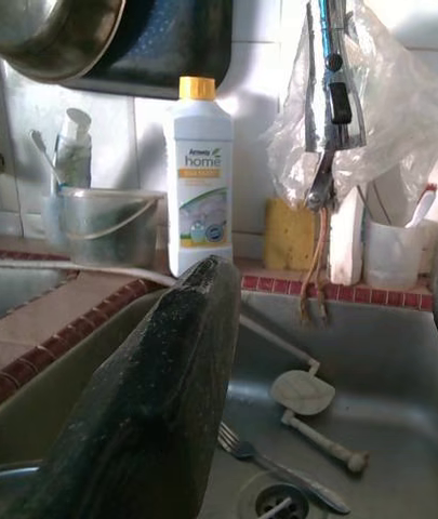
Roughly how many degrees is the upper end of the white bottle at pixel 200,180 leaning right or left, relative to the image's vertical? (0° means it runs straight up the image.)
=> Left by 2°
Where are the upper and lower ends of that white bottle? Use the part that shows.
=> 196,77 and 203,275
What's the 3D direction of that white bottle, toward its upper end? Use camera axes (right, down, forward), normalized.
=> [-0.03, -0.96, -0.28]
